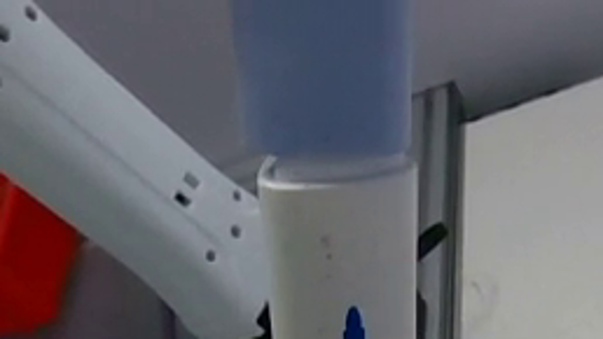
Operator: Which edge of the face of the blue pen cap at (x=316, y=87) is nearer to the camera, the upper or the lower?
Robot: Upper
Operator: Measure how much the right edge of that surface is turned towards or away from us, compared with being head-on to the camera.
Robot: Away by 3°
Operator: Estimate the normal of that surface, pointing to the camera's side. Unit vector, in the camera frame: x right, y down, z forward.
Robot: [0.03, 0.29, -0.96]
